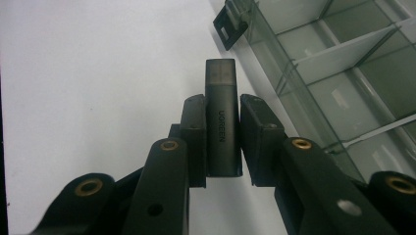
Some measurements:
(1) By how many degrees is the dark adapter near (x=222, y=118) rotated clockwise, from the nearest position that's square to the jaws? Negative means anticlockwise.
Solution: 0
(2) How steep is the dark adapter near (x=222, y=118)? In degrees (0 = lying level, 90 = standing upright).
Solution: 3 degrees
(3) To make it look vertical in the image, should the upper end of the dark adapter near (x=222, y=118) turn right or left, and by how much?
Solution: Turn it right by 1 degree
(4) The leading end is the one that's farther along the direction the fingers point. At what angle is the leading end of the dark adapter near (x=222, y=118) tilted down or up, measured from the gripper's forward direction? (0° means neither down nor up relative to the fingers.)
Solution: Up by 56 degrees
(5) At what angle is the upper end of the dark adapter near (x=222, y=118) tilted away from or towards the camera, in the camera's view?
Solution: Away from the camera by 17 degrees
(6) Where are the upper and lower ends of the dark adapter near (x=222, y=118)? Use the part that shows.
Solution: (x=221, y=59) and (x=223, y=176)
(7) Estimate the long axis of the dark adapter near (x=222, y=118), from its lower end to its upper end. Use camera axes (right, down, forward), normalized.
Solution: x=0.01, y=-0.96, z=0.28
